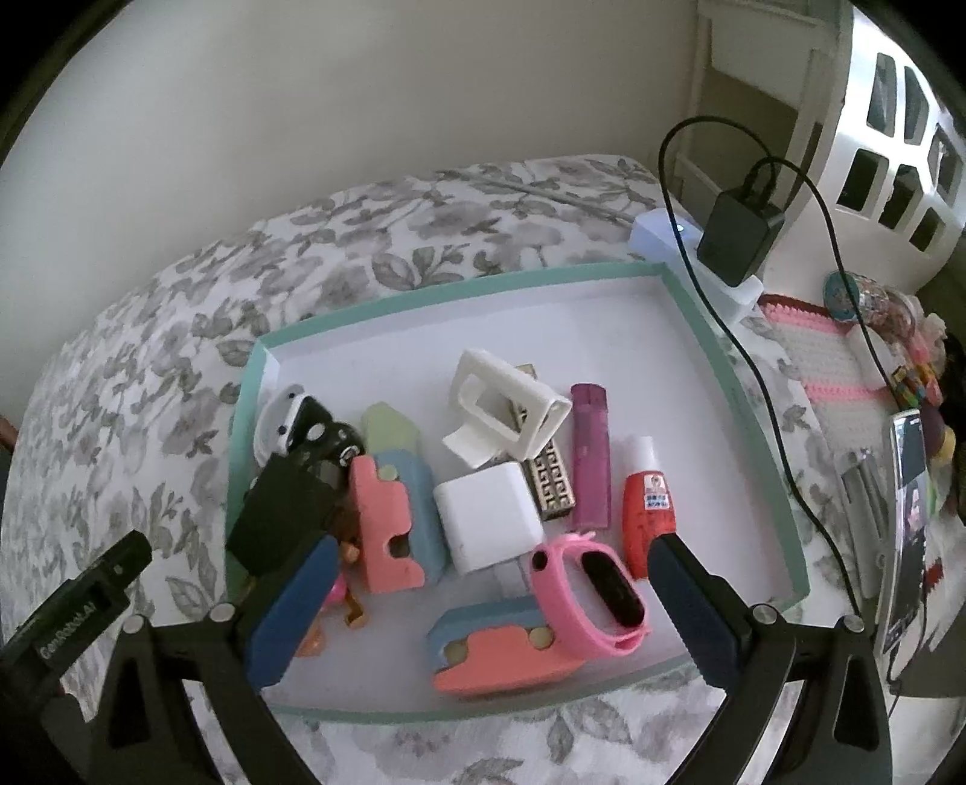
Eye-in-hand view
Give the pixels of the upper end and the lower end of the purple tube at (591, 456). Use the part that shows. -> (585, 383) and (594, 529)
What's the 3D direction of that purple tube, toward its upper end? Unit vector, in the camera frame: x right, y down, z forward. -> [0.07, -0.84, 0.53]
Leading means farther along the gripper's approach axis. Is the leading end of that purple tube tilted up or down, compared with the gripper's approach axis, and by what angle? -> 48 deg up
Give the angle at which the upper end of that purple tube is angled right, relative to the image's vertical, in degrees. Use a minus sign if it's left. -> -3
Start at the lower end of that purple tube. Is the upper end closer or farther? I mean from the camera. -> farther
